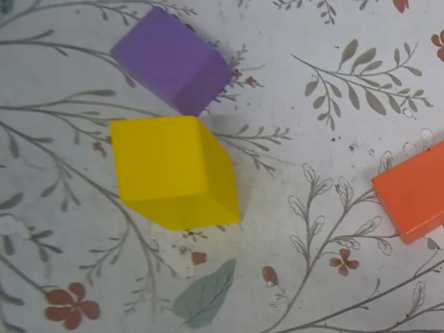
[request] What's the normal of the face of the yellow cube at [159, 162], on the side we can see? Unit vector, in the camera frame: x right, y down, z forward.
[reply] (-0.40, -0.40, -0.83)
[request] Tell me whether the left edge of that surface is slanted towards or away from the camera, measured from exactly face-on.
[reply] away
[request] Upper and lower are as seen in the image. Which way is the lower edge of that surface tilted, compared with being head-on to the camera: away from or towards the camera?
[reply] towards
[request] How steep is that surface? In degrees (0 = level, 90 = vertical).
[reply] 2°
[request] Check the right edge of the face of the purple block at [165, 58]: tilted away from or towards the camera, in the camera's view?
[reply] towards
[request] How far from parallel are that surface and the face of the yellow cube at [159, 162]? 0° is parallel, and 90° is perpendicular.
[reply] 0°
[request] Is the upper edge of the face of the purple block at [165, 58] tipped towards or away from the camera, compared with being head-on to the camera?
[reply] away
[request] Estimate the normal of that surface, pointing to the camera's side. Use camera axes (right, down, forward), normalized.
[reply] (-0.39, -0.40, -0.83)
